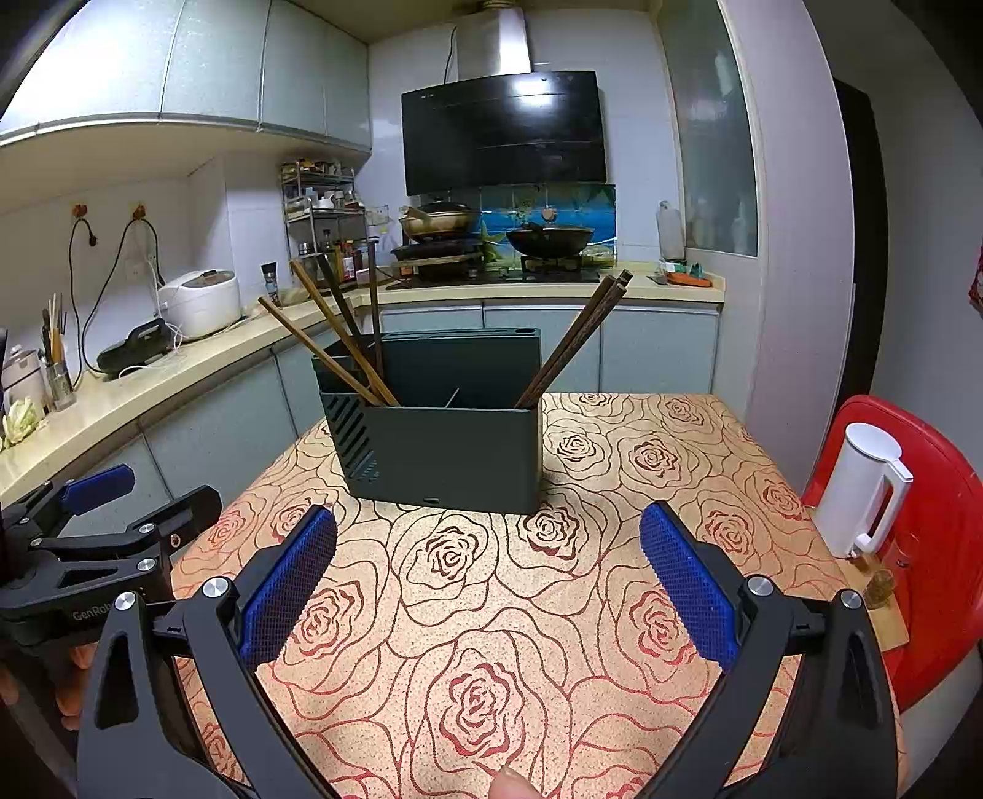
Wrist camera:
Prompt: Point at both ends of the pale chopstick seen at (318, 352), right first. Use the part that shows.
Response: (380, 406) and (259, 297)

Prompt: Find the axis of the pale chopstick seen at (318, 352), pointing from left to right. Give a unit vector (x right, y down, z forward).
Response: (0.62, 0.62, 0.48)

